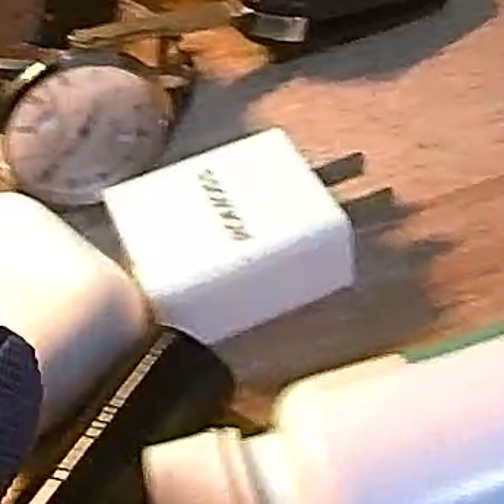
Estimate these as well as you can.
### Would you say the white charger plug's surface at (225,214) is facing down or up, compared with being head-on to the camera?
Up.

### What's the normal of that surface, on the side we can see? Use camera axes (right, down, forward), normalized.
(-0.12, -0.63, -0.76)

